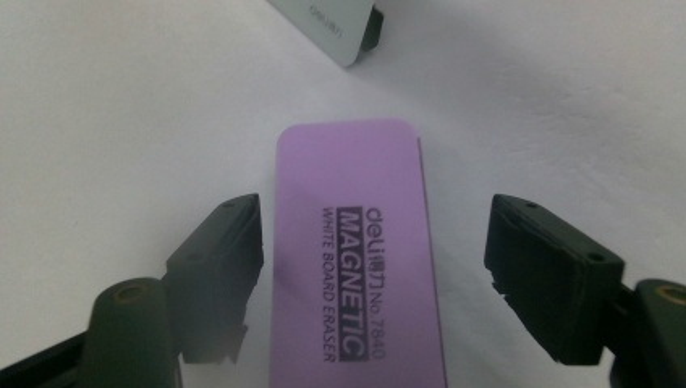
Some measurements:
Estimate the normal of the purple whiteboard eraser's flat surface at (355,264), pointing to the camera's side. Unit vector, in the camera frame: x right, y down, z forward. (-0.05, -0.32, -0.95)
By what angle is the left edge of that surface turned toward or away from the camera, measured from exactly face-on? 1° away from the camera
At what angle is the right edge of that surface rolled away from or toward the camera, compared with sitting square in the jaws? 4° toward the camera
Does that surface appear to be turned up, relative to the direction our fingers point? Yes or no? yes
